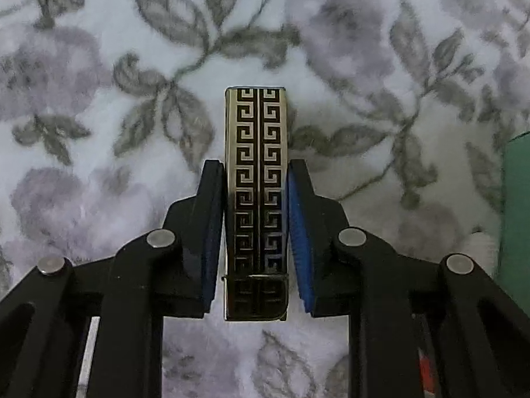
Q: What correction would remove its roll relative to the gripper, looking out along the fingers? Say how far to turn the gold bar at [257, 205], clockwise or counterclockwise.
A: turn it counterclockwise by 1 degree
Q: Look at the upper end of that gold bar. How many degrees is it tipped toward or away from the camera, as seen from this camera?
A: away from the camera by 4 degrees
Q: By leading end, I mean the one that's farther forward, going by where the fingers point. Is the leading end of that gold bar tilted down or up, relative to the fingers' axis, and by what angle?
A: up by 51 degrees
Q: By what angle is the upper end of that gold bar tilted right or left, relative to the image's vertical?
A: right by 1 degree
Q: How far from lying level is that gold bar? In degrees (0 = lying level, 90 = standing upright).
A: 2 degrees
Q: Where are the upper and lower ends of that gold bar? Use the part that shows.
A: [258, 87] and [255, 321]
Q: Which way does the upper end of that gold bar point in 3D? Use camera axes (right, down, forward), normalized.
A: [0.01, -1.00, 0.08]
